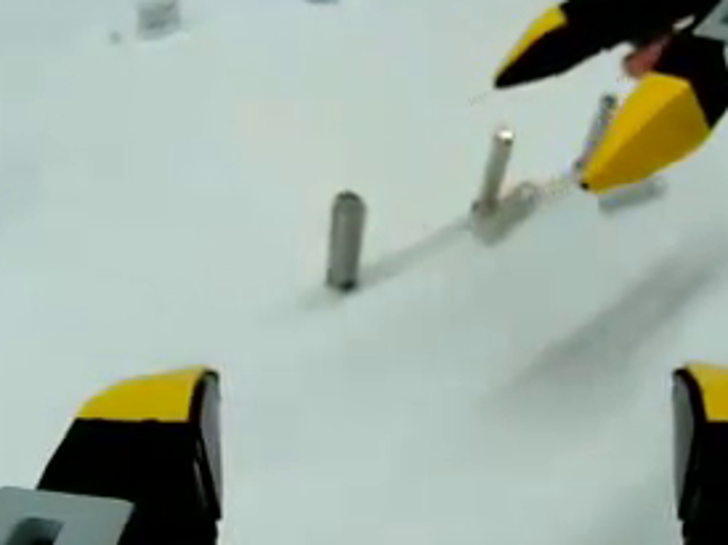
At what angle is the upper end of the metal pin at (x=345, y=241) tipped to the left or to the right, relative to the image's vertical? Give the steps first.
Ends: upper (x=351, y=192); lower (x=340, y=290)
Result: 6° right
